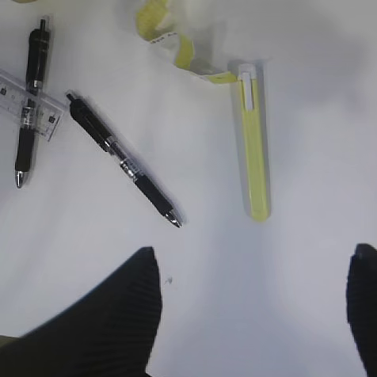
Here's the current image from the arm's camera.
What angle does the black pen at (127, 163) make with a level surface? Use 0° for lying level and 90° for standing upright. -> 0 degrees
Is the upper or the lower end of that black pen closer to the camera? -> lower
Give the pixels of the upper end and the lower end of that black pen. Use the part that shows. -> (66, 95) and (181, 225)
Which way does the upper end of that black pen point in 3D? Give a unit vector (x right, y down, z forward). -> [-0.65, -0.75, 0.10]
